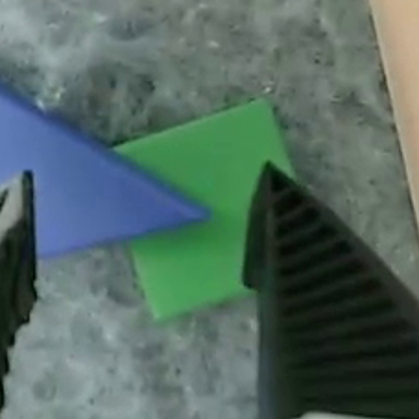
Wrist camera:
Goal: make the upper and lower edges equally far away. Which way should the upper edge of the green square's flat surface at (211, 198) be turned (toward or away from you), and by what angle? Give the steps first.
Normal (right, down, forward): x=0.03, y=0.07, z=-1.00
Result: Turn it away from me by 3°.
